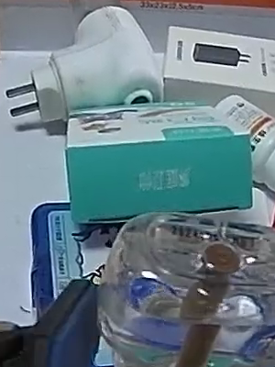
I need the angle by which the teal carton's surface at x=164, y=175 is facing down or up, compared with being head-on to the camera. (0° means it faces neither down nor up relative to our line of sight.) 10° down
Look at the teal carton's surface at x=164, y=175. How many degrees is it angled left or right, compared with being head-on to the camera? 7° right
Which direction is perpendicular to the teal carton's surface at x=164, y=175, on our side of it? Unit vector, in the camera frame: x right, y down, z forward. [0.08, 0.18, -0.98]
